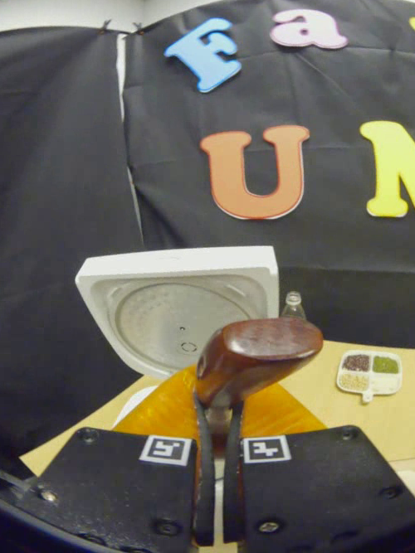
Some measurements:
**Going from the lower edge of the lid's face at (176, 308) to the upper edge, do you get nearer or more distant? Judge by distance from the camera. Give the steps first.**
Normal (right, down, forward): (-0.06, 0.52, -0.85)
Result: Nearer

